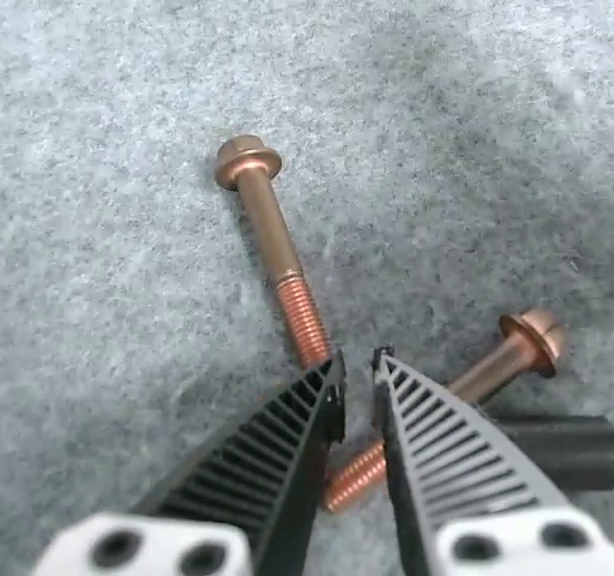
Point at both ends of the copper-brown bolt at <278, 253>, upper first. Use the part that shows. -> <235, 137> and <318, 363>
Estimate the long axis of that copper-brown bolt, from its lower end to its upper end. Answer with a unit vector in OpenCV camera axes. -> [-0.33, -0.88, 0.33]
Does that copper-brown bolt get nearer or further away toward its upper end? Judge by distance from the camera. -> further away
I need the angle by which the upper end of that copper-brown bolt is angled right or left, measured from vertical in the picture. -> left by 20 degrees
